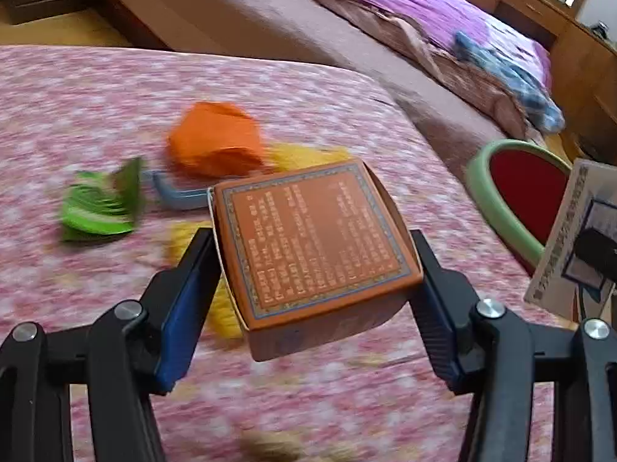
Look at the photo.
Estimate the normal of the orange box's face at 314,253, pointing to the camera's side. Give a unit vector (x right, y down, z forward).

x=0.04, y=-0.44, z=-0.89

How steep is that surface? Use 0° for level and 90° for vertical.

20°.

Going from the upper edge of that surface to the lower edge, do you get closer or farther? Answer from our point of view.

Closer.

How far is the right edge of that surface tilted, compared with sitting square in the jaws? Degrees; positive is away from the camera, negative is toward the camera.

2

